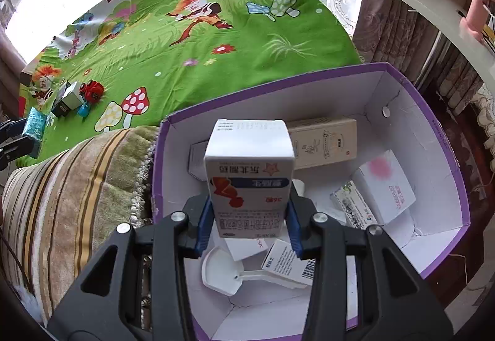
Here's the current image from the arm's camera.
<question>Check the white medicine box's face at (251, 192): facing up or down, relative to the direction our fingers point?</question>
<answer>down</answer>
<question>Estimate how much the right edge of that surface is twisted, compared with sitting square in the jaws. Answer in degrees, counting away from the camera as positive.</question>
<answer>0</answer>
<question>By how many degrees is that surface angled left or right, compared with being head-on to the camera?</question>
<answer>0 degrees</answer>
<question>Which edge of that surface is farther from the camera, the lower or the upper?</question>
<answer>the lower edge</answer>
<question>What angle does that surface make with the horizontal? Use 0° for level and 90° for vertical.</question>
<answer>55 degrees</answer>
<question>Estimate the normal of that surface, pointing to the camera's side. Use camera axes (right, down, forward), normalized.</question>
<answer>[-0.02, 0.58, -0.81]</answer>
